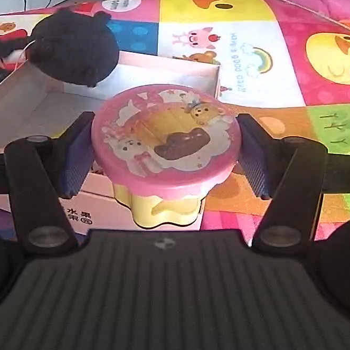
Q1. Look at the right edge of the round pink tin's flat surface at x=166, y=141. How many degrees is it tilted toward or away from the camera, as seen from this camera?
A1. 0 degrees.

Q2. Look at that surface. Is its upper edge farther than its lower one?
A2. Yes.

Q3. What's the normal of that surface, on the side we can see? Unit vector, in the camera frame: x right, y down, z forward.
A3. x=0.02, y=-0.59, z=-0.81

